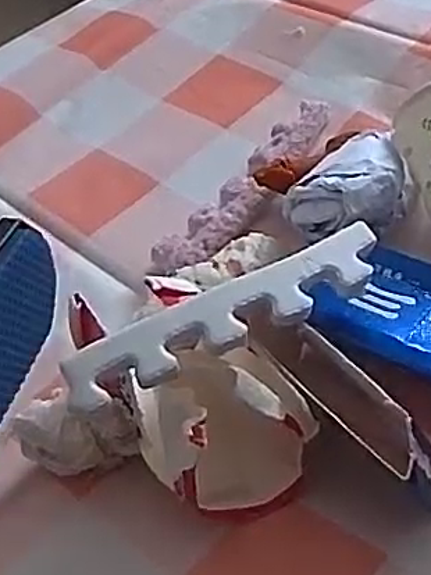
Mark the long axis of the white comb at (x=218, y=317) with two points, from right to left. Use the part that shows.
(x=377, y=241) and (x=58, y=386)
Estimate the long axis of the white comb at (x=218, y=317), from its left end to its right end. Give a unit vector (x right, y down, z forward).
(0.86, -0.39, 0.32)
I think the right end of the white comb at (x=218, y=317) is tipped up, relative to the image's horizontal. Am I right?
Yes.
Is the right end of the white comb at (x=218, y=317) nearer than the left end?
No.
